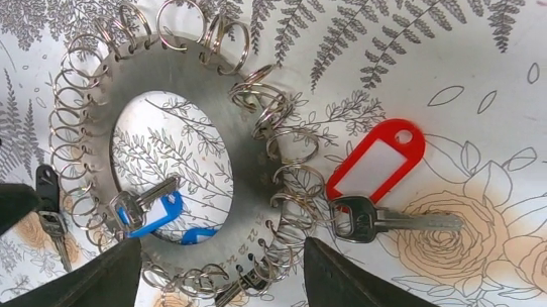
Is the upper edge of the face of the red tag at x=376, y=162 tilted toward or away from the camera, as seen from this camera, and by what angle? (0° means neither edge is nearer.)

Toward the camera by 15 degrees.

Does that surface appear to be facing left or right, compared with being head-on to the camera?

Left.

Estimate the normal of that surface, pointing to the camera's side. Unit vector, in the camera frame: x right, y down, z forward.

[-0.38, 0.24, -0.89]

